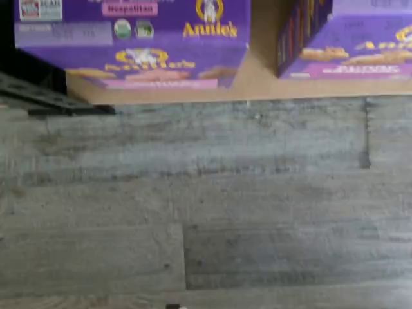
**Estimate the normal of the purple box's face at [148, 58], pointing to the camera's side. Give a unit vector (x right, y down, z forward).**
[0.02, 1.00, 0.00]

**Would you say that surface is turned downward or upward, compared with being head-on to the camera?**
Down

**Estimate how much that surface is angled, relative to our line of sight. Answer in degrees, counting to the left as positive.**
-1

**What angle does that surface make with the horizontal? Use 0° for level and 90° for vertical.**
89 deg

